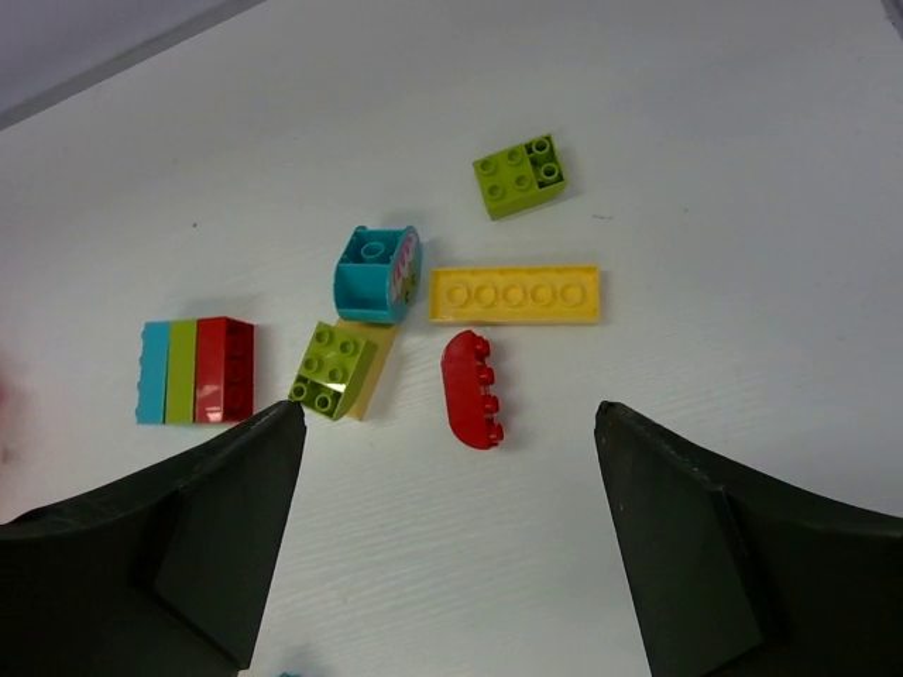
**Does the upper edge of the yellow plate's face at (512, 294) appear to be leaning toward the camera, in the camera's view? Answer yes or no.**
No

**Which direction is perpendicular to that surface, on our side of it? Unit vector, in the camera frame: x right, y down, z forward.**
x=-0.20, y=-0.15, z=-0.97

